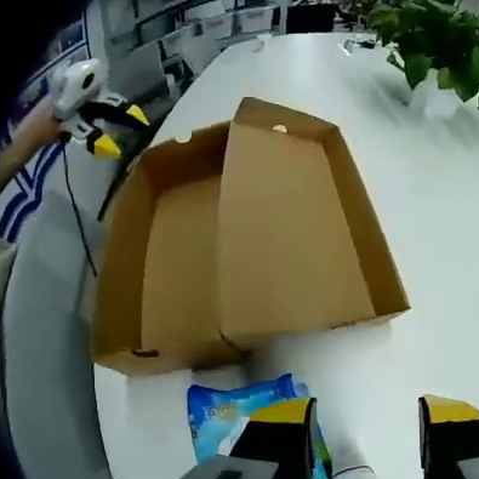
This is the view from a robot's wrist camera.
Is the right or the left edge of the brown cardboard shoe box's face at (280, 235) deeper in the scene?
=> Right.
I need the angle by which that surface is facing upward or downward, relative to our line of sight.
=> 39° up.
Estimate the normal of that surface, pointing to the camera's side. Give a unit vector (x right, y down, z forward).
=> (0.21, -0.58, -0.78)
